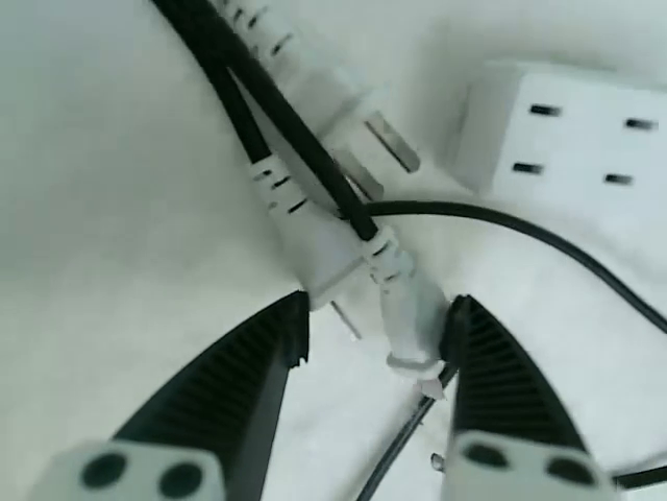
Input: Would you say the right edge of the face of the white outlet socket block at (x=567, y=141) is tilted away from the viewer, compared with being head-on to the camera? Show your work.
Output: Normal (right, down, forward): [0.08, 0.38, -0.92]
Result: yep
